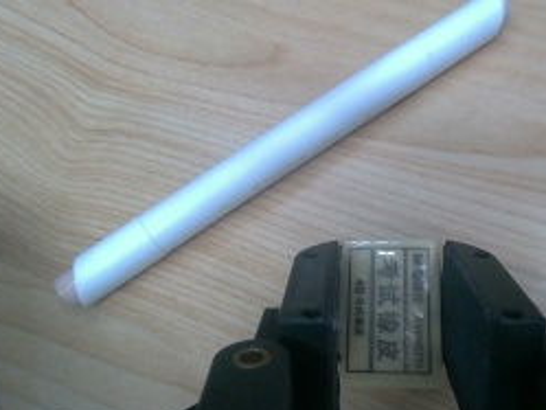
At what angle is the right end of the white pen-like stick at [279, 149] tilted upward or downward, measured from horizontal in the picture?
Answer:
up by 33 deg
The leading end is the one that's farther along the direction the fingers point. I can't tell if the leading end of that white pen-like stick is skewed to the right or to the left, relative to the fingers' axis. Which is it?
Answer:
right
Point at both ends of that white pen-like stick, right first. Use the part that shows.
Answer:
[504, 3] and [60, 295]
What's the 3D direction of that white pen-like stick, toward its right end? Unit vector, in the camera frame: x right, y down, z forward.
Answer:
x=0.83, y=-0.56, z=0.04
